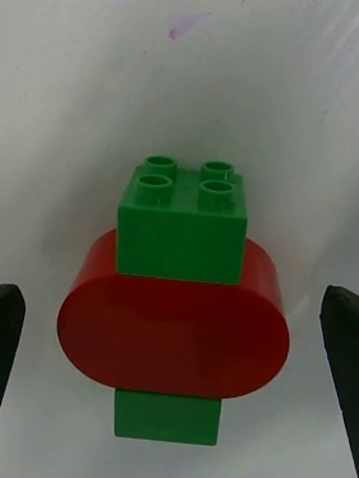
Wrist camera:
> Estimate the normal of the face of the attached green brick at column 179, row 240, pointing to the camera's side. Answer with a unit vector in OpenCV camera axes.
[-0.09, 0.43, -0.90]
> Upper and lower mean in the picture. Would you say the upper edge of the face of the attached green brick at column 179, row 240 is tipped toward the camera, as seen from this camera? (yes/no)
Yes
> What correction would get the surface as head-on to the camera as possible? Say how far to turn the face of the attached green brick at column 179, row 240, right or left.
Turn it right by 6 deg
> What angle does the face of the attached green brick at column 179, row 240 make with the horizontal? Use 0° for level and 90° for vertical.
1 deg
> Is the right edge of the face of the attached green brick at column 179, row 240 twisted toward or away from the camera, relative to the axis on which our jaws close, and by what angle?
Toward by 4 deg
